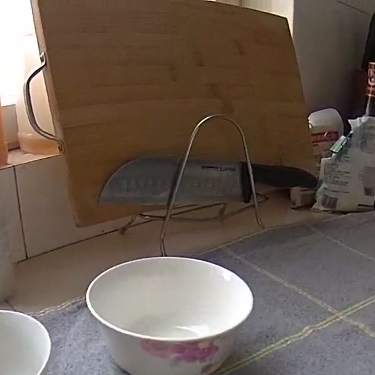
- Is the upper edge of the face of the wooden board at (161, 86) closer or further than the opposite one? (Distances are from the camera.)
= further
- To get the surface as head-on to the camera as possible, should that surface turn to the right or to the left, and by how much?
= turn it to the left by 36°
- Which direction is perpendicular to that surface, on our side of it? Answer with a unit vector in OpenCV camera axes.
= (0.61, -0.10, -0.78)
